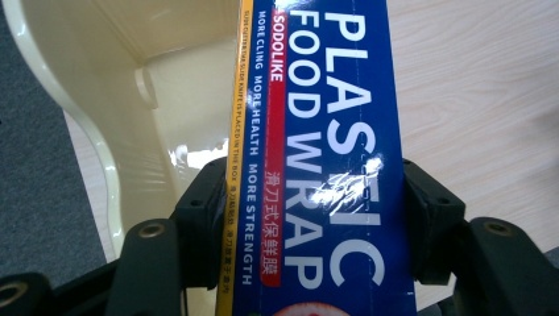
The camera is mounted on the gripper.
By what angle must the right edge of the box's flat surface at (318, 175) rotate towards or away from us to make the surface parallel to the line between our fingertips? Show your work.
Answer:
Normal (right, down, forward): (0.05, -0.30, -0.95)
Line between the fingertips: (1.00, 0.00, 0.00)
Result: turn it towards us by 3 degrees
